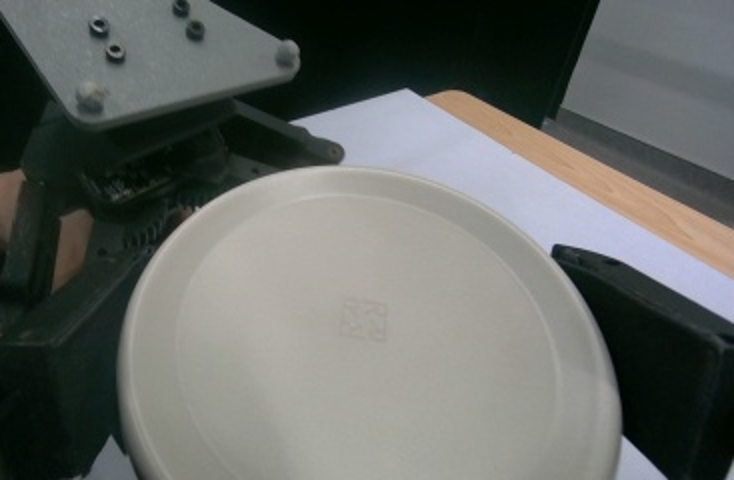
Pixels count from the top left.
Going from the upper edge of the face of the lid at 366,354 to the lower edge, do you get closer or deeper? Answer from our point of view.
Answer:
Closer
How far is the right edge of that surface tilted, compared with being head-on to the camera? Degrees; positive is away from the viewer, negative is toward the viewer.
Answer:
12
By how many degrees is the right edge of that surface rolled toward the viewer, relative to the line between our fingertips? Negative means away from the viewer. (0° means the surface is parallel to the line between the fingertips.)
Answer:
-4
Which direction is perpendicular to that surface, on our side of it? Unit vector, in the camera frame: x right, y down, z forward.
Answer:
[0.18, -0.61, -0.77]
